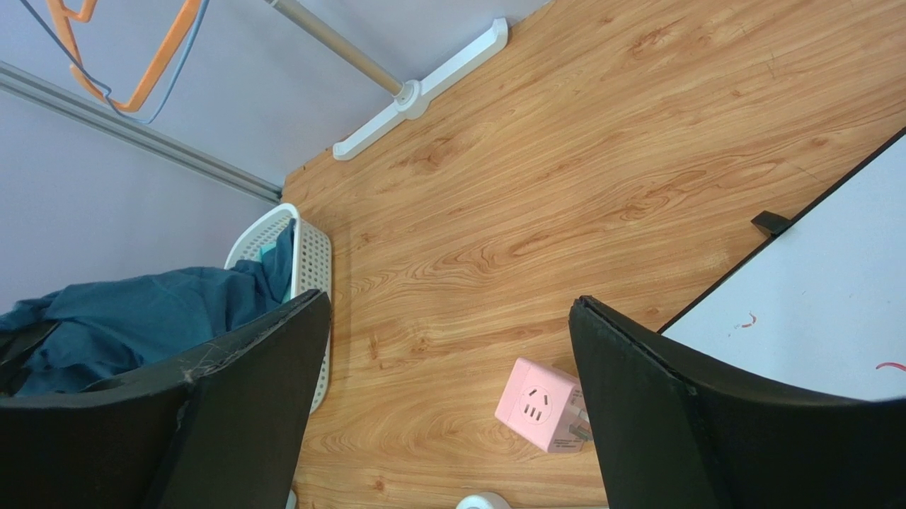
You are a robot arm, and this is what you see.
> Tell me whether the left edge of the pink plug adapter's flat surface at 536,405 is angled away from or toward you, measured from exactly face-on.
away
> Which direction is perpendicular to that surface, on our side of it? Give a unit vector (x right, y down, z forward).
[-0.64, -0.31, -0.70]
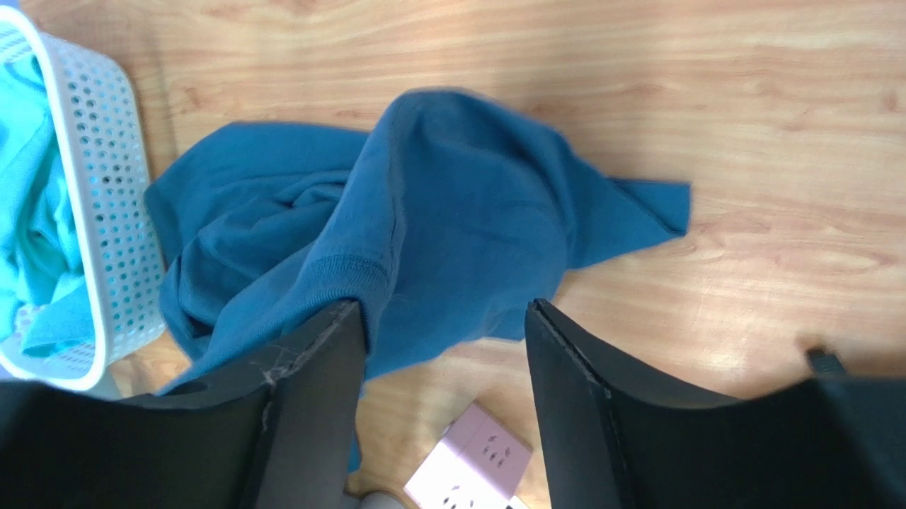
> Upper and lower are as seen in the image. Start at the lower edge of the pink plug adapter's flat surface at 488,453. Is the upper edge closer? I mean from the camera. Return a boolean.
false
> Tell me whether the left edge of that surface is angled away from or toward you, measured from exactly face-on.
toward
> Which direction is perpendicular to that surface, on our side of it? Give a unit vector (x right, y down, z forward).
[0.49, -0.79, -0.37]
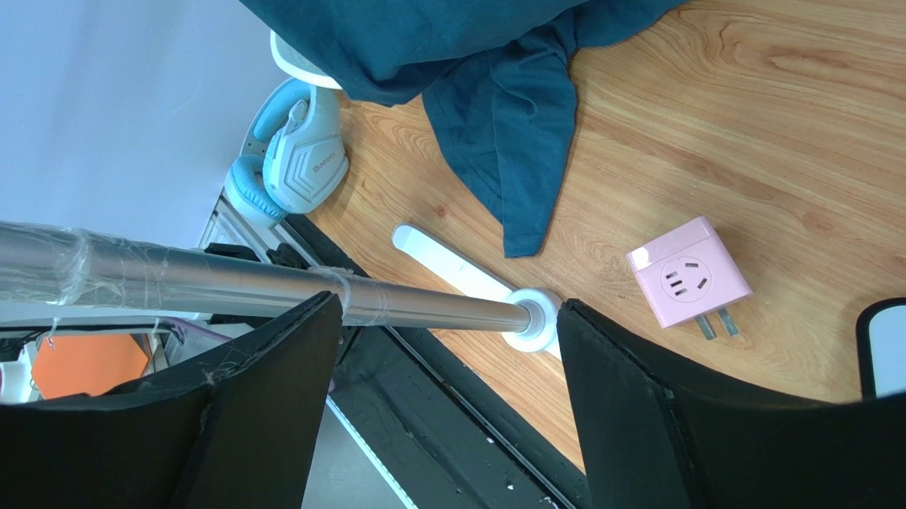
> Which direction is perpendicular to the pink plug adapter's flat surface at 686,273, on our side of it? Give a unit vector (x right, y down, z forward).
[-0.57, -0.11, -0.81]
